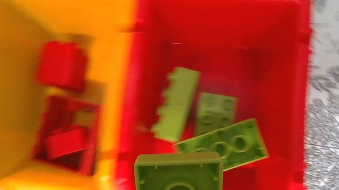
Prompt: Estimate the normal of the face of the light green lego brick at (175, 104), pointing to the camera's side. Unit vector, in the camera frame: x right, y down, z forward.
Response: (-0.16, -0.19, -0.97)

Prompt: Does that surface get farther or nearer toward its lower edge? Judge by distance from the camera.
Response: Nearer.

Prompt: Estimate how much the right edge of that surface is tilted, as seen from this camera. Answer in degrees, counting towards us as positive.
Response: 8

